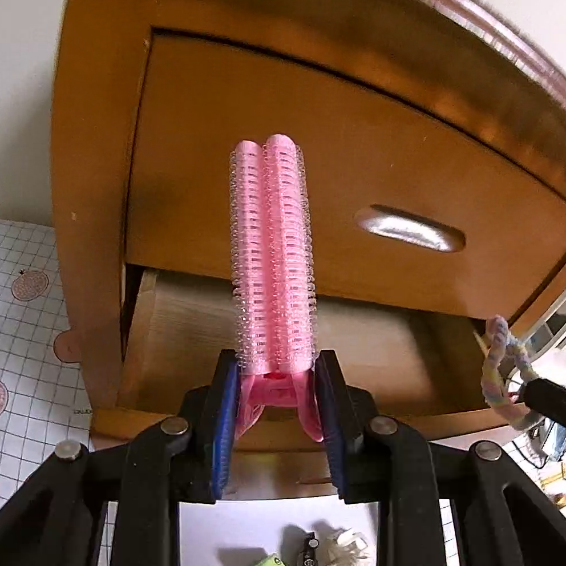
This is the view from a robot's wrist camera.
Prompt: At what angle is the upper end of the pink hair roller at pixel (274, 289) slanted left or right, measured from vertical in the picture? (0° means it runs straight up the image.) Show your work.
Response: Ends: upper (264, 135); lower (283, 444)
Result: Left by 4 degrees.

